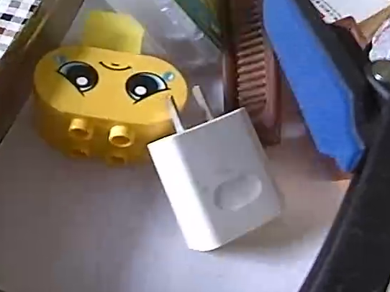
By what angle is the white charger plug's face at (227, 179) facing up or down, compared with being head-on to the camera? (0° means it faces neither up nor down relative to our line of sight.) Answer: Up by 4 degrees.
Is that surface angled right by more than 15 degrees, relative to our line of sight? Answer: Yes.
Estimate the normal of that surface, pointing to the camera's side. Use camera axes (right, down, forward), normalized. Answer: (0.35, -0.14, -0.93)
